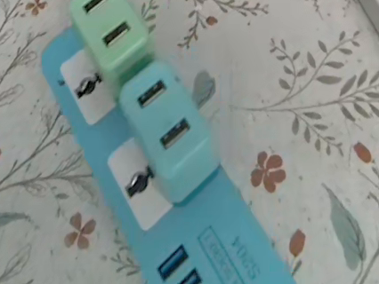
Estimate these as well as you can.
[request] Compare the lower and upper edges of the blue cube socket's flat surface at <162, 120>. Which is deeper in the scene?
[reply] upper
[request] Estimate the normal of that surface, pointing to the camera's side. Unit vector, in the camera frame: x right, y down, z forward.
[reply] (-0.11, -0.26, -0.96)
